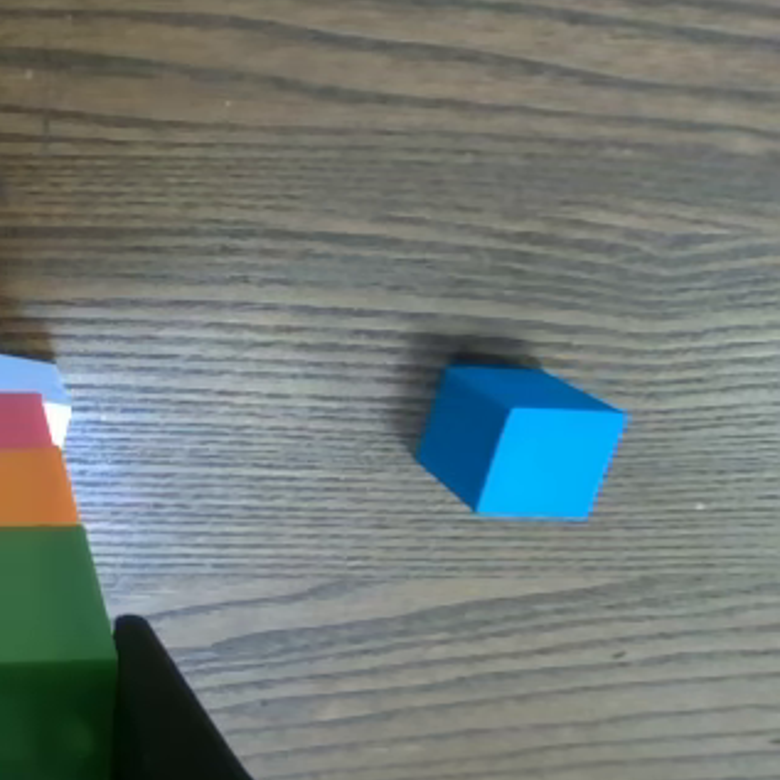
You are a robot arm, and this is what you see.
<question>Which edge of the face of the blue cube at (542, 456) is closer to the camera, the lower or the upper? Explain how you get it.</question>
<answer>Normal (right, down, forward): [0.43, 0.34, -0.84]
Result: upper</answer>
